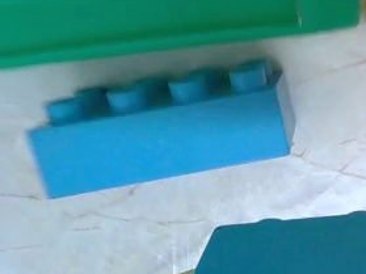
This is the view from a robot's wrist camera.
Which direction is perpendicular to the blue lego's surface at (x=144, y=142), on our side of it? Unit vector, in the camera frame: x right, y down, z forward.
(-0.23, 0.29, -0.93)

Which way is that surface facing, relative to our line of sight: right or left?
left

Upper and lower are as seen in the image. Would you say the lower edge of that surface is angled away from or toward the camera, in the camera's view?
away

